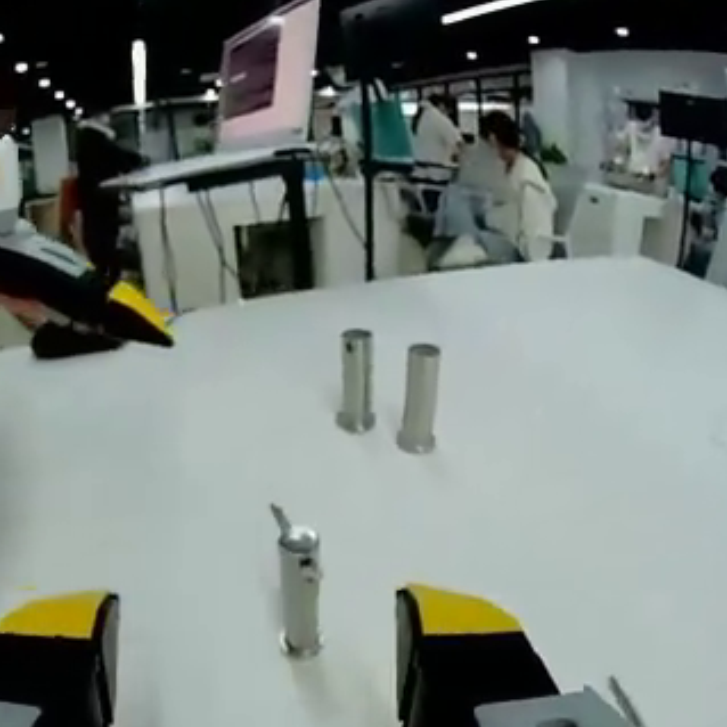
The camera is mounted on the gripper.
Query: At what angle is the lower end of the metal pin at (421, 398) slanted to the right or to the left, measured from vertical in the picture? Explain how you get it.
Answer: Ends: lower (415, 452); upper (425, 344)
Result: 5° left.
